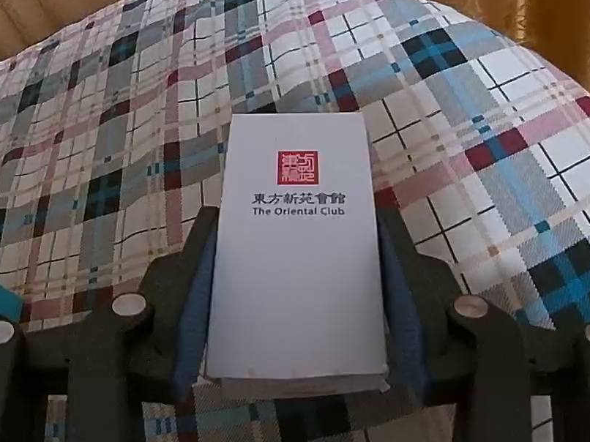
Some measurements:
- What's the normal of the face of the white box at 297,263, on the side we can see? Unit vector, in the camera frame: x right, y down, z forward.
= [-0.01, -0.44, -0.90]
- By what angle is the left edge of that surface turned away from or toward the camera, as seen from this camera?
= Away by 1 deg.
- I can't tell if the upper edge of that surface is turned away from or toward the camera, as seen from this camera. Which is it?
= Away.
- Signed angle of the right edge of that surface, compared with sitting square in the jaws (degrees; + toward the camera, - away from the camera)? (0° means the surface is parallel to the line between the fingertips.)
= 1
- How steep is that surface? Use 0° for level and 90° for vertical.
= 20 deg.
